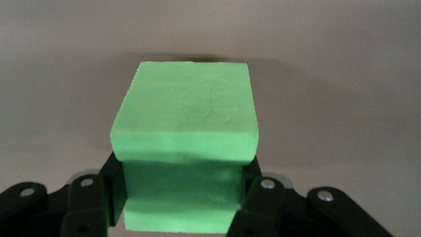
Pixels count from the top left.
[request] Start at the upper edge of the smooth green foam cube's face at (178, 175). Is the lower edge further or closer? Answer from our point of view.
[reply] Further.
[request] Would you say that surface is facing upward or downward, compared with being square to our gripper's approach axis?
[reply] Down.
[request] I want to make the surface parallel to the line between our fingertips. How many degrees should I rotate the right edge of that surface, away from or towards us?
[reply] Turn it 2° away from us.
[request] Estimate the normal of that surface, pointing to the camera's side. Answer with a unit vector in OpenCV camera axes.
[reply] [-0.01, 0.57, -0.82]
